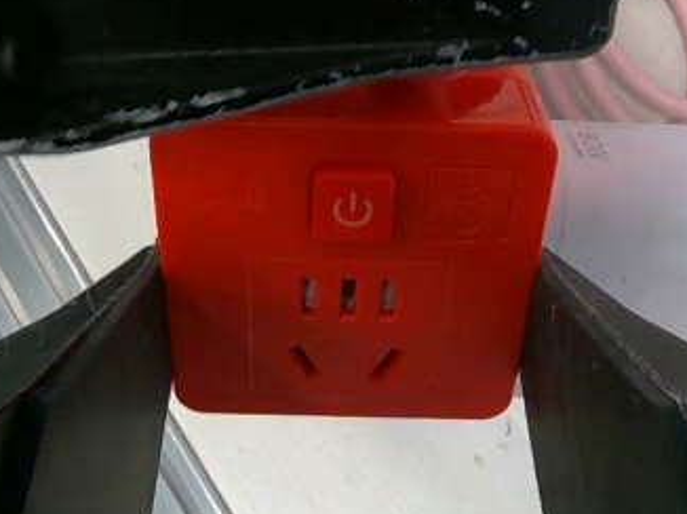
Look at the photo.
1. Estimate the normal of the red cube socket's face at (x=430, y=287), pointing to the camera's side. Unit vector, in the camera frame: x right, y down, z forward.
(0.00, 0.60, -0.80)
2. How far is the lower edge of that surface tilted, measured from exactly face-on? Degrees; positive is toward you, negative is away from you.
-39
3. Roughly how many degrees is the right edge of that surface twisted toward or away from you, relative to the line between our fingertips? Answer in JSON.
{"direction": "away", "degrees": 1}
